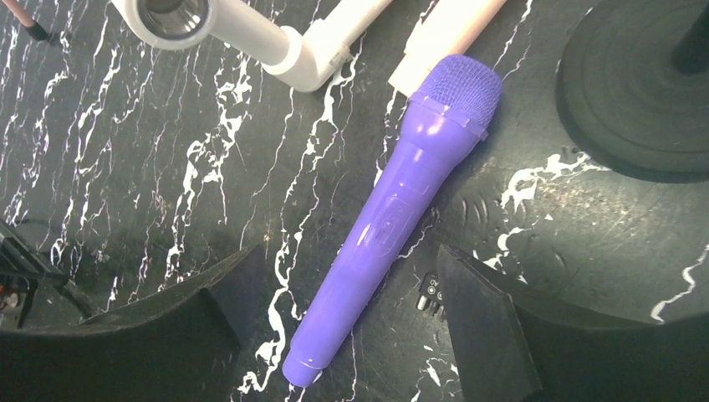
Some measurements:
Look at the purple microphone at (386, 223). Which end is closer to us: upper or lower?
The upper end
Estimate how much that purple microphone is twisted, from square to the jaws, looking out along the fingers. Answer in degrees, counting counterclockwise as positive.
-32
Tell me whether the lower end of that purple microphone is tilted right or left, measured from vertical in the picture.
Left
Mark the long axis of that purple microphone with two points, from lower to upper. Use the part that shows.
(291, 383) and (480, 62)
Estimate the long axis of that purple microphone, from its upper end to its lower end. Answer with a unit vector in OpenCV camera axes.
x=-0.47, y=0.84, z=0.27
